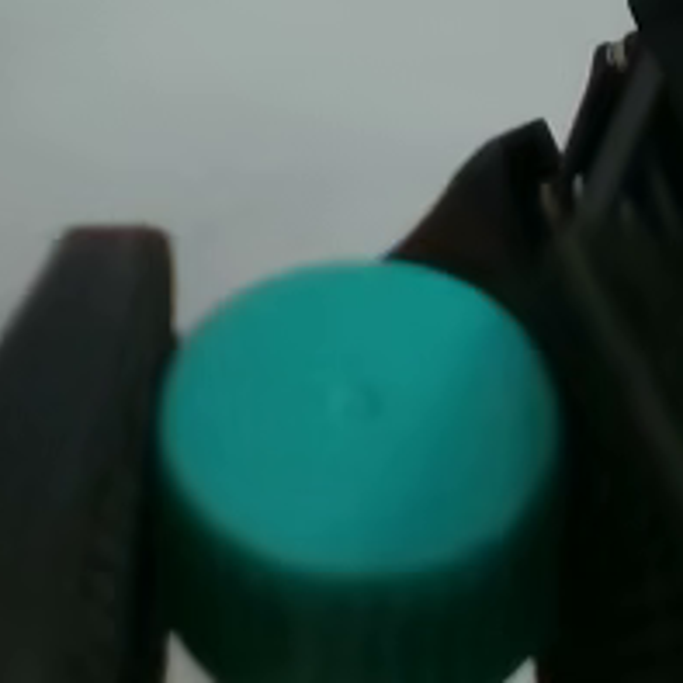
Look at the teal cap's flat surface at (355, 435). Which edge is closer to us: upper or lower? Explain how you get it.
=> Normal (right, down, forward): x=0.06, y=-0.71, z=-0.70
Result: Lower.
